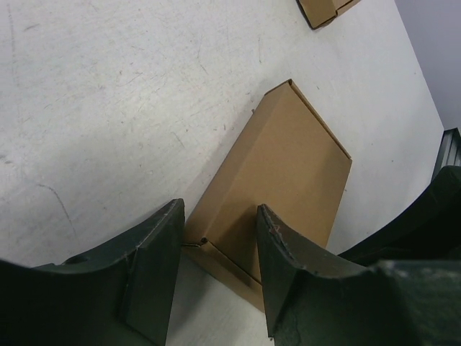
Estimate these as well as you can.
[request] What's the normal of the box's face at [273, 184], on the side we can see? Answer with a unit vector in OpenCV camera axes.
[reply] (0.60, -0.16, -0.78)
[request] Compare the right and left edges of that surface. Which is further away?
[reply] the right edge
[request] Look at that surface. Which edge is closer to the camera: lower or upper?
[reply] the lower edge
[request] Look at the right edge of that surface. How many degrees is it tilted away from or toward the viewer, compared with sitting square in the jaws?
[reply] away from the viewer by 37°
